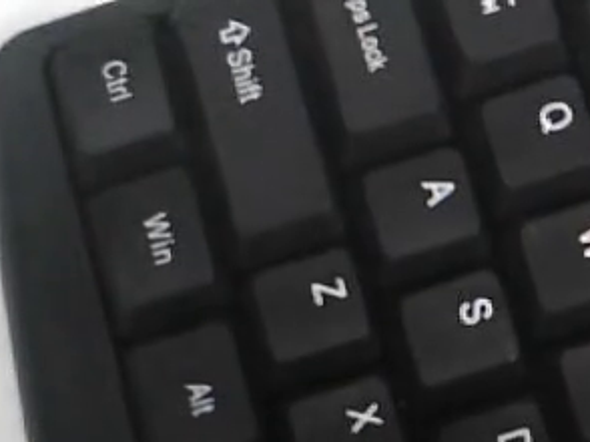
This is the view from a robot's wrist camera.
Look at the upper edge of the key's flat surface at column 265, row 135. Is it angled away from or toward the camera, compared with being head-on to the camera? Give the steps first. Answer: Normal (right, down, forward): x=-0.32, y=-0.34, z=-0.89
Result: away
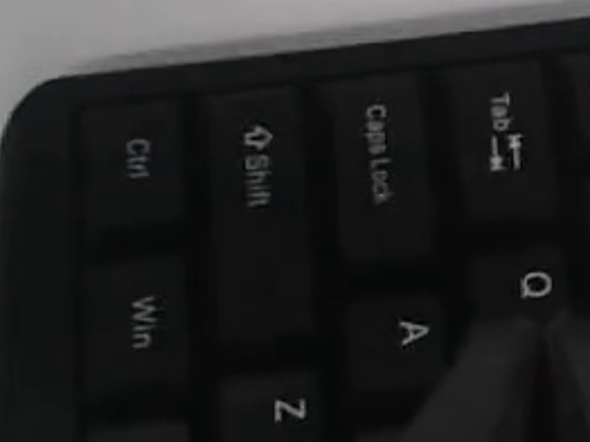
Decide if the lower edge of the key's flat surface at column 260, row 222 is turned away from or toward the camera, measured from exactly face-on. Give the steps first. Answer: Normal (right, down, forward): x=-0.26, y=-0.17, z=-0.95
Result: toward
